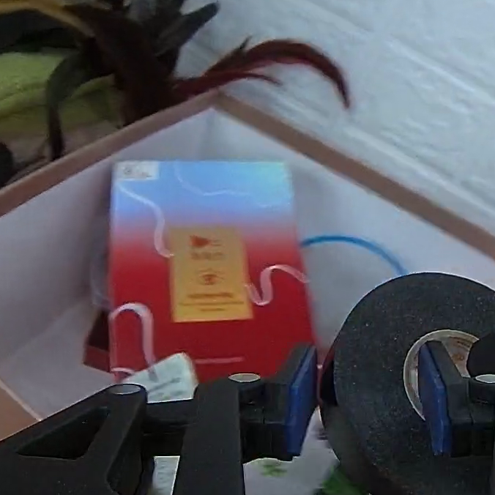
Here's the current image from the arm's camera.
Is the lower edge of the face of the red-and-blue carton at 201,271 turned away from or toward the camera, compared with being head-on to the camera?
toward
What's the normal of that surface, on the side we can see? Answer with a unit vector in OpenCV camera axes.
x=0.10, y=-0.43, z=-0.90
